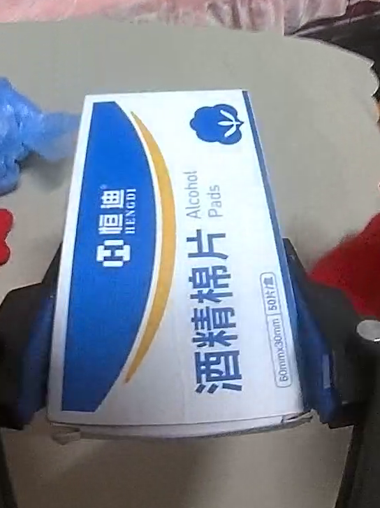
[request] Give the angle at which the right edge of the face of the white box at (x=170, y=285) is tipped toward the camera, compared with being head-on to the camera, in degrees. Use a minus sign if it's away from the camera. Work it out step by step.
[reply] Normal (right, down, forward): (0.03, -0.47, -0.88)
Result: 0
